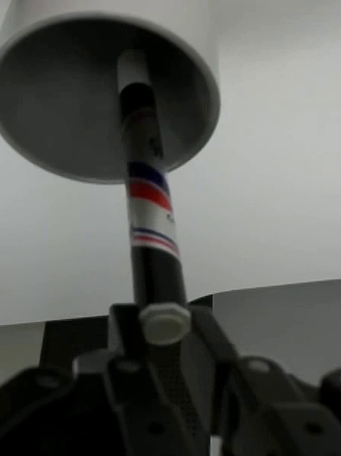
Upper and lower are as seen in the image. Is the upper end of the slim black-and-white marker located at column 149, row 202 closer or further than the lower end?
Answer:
further
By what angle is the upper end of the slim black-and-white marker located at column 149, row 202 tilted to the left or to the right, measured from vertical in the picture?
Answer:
7° to the left
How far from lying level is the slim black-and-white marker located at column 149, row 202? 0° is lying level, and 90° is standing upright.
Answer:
77°
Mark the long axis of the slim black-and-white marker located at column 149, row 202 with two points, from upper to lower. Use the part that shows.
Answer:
column 130, row 50 and column 168, row 344
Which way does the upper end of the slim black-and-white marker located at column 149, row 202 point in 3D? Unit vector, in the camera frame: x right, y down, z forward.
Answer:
(-0.12, -0.75, 0.65)
